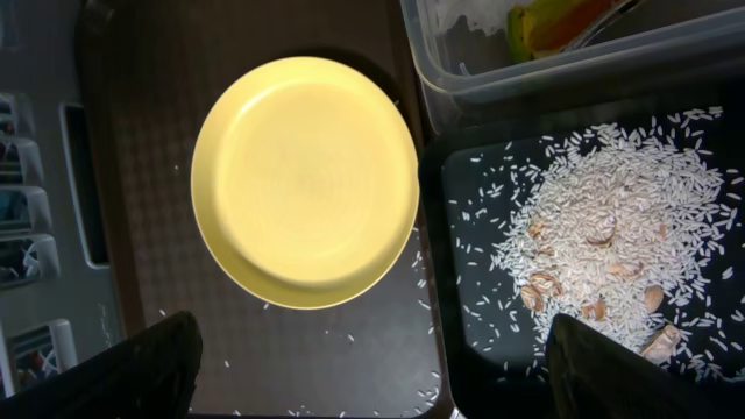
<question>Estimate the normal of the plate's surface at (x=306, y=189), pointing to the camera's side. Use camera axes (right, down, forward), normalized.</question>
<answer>[-0.28, 0.07, -0.96]</answer>
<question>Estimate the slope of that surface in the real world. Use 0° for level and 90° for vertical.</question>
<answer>1 degree</answer>
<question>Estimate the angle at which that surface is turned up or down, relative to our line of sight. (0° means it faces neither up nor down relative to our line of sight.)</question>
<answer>1 degree down</answer>
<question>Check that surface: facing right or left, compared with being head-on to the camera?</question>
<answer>left</answer>
